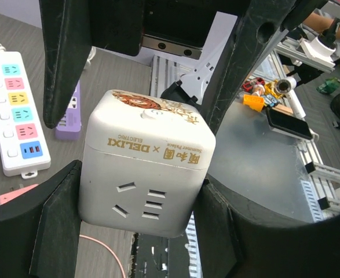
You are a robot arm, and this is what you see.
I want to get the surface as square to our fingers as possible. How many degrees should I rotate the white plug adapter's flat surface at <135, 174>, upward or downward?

turn it 27° down

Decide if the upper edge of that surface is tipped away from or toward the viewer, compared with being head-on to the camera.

toward

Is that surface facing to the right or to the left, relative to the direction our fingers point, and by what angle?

0°

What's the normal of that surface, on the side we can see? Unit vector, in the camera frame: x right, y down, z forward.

(0.09, 0.39, -0.92)

